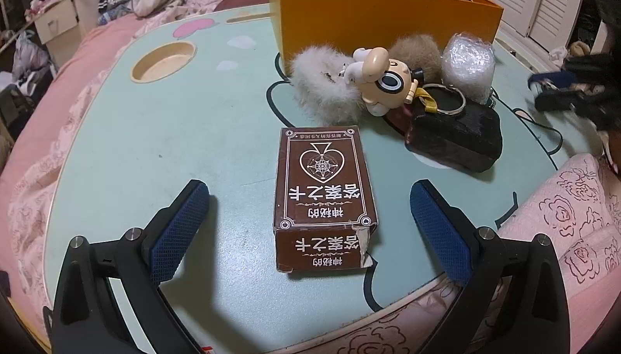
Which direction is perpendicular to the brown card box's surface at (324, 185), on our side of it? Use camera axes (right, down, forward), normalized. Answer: (-0.03, -0.57, -0.82)
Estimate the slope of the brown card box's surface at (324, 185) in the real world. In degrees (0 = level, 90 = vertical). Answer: 4 degrees.
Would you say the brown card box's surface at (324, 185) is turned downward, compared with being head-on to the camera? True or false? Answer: False.
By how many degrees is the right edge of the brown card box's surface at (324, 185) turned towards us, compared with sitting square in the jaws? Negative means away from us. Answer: 2
